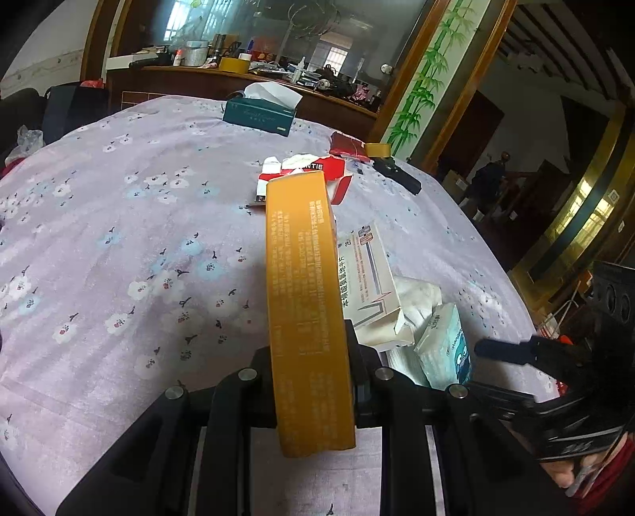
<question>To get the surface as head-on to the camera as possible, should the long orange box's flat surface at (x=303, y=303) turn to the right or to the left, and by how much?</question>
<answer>Turn it right by 9 degrees</answer>
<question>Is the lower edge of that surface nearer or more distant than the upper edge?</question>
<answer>Nearer</answer>
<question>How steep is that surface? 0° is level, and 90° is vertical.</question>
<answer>35 degrees</answer>
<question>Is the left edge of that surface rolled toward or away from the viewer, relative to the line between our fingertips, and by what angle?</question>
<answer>Away by 7 degrees</answer>
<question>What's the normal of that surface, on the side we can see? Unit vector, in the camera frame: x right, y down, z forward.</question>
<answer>(-0.11, -0.38, -0.92)</answer>
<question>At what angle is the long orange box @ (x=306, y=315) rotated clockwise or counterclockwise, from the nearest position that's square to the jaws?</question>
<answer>CCW by 7 degrees</answer>
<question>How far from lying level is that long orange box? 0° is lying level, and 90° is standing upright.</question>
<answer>19 degrees</answer>
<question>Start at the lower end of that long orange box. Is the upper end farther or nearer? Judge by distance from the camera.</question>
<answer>Farther</answer>
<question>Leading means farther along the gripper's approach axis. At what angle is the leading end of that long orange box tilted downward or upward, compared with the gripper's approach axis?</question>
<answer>Up by 53 degrees</answer>
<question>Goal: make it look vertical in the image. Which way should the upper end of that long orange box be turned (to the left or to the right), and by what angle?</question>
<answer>Turn it right by 5 degrees</answer>
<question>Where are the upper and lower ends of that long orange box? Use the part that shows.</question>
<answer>(x=295, y=173) and (x=320, y=455)</answer>
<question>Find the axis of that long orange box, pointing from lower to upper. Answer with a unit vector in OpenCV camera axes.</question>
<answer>(-0.10, -0.91, 0.40)</answer>
